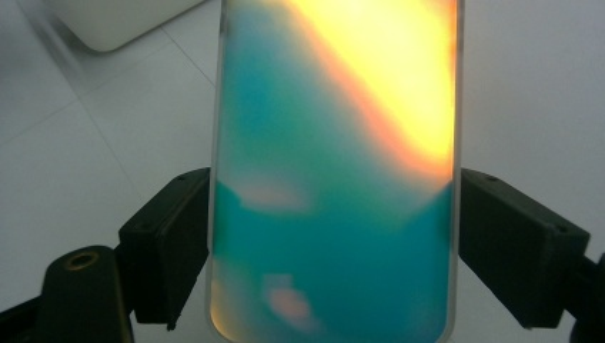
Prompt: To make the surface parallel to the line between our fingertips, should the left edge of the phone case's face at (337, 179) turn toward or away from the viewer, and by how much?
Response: Turn it toward the viewer by 2°

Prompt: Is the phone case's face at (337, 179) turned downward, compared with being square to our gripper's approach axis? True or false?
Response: False

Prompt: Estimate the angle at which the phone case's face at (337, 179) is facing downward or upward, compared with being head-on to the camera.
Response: 0°

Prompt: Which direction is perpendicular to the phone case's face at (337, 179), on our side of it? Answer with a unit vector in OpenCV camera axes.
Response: (-0.02, -0.03, -1.00)

